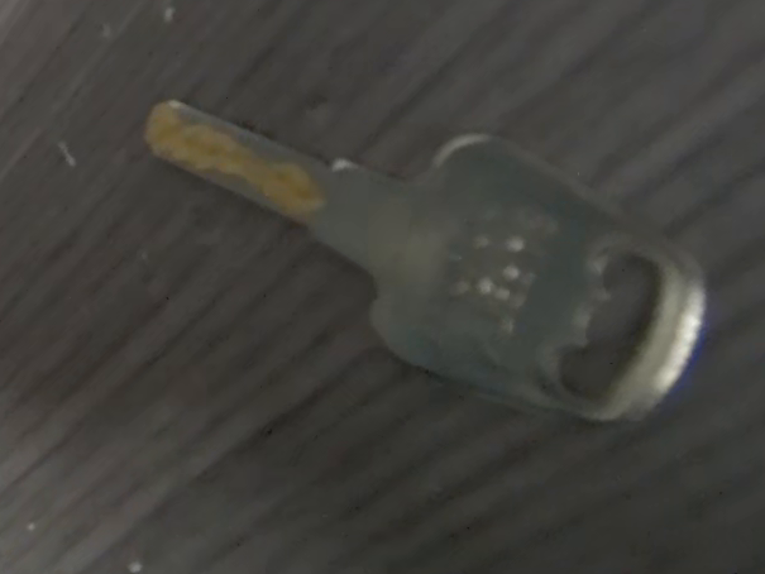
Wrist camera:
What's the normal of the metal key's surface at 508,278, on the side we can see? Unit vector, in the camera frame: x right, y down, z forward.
x=-0.29, y=0.12, z=-0.95
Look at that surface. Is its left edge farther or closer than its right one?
farther
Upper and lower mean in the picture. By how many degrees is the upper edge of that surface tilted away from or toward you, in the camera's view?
7° toward
